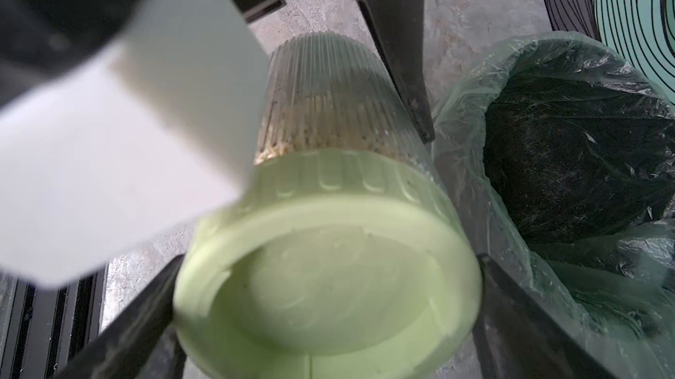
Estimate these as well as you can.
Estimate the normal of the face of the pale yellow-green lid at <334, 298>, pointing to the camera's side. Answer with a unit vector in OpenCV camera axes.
(0.07, 0.65, -0.76)
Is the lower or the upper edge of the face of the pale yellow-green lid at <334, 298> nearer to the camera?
the upper edge
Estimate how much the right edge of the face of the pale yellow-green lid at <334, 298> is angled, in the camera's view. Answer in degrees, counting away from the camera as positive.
6
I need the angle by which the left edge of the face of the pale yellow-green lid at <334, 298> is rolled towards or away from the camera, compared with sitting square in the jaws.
3 deg towards the camera
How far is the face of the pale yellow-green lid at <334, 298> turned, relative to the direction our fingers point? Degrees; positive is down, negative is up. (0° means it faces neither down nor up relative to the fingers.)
-2
